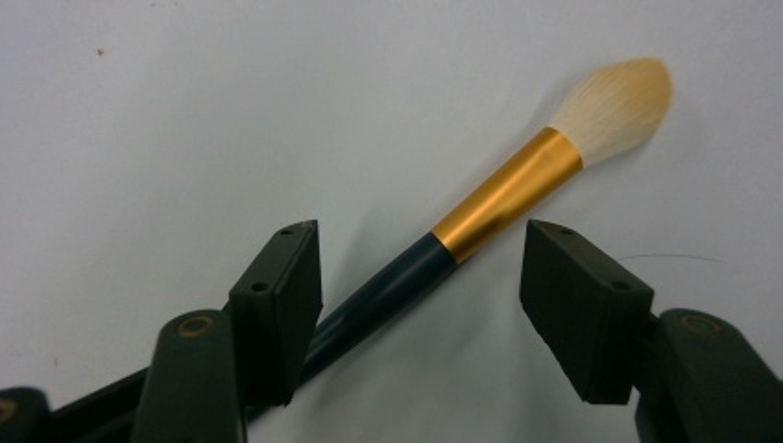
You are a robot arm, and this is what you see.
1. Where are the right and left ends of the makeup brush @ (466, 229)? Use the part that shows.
(665, 67) and (293, 369)
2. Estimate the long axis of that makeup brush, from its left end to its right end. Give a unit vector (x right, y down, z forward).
(0.77, -0.63, -0.06)
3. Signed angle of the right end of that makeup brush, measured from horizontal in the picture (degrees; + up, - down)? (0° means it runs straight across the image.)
39
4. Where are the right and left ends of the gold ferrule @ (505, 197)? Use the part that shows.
(569, 141) and (446, 248)
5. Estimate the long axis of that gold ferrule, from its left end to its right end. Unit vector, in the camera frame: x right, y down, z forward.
(0.75, -0.66, -0.03)
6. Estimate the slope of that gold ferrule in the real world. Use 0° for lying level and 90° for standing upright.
1°
